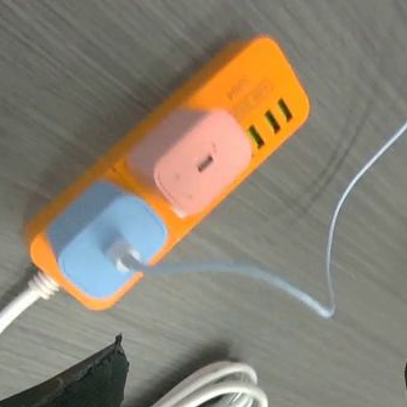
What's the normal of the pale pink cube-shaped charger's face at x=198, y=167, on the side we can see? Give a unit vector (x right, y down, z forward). x=0.38, y=0.17, z=-0.91
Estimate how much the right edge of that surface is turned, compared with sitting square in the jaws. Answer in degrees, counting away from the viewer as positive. 30
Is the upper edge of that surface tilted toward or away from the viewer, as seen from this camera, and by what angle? Toward the viewer by 6°
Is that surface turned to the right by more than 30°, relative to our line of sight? No
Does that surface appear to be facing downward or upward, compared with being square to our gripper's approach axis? Upward
